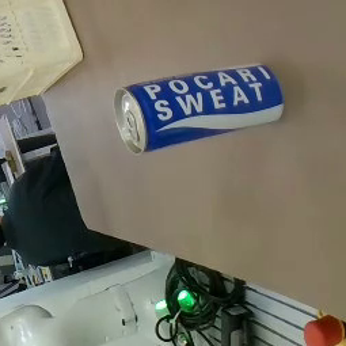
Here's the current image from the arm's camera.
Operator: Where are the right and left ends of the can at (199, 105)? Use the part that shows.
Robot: (280, 87) and (118, 127)
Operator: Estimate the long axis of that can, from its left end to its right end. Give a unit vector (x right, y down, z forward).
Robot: (0.87, -0.28, 0.41)
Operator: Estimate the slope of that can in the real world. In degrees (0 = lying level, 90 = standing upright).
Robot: 89°.
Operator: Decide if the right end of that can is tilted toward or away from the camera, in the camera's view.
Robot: Away.
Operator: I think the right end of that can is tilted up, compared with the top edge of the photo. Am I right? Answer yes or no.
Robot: Yes.
